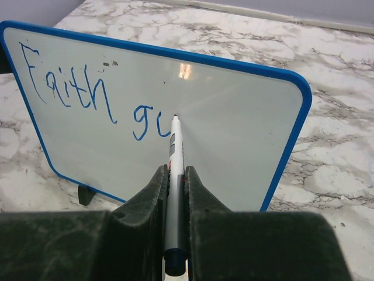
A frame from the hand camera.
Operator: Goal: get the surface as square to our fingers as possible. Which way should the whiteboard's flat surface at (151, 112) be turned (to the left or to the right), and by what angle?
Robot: turn it 21 degrees to the right
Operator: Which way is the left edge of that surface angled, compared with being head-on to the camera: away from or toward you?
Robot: away from me
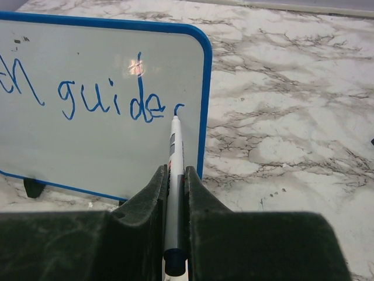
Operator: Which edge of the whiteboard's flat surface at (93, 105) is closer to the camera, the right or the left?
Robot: the right edge
